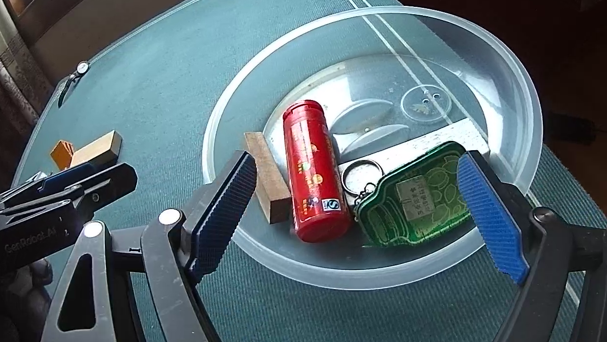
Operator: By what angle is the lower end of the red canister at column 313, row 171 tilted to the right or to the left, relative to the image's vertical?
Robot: 8 degrees to the right
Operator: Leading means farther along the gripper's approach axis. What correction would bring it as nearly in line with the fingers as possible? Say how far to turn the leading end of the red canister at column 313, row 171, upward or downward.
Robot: turn it 25 degrees downward
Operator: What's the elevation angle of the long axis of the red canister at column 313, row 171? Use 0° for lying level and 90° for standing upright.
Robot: 0 degrees
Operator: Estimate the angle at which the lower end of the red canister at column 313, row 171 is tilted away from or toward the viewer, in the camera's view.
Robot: 34 degrees toward the viewer
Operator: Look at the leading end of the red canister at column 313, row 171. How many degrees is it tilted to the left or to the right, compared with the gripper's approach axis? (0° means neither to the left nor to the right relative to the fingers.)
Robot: 13 degrees to the left
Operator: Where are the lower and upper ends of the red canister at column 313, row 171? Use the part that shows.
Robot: column 324, row 241 and column 304, row 100
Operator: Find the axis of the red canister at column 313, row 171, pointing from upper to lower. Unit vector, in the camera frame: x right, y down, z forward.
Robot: [0.09, 0.84, -0.54]
